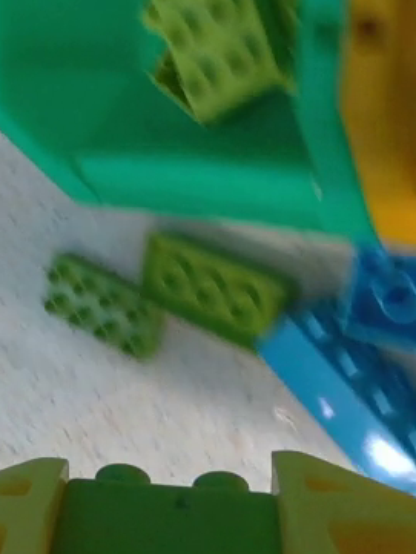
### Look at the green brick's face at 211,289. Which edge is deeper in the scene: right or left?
Left.

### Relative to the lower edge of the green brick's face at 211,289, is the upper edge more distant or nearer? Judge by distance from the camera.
Nearer.

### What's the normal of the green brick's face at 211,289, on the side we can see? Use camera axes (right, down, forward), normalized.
(-0.48, 0.20, -0.86)

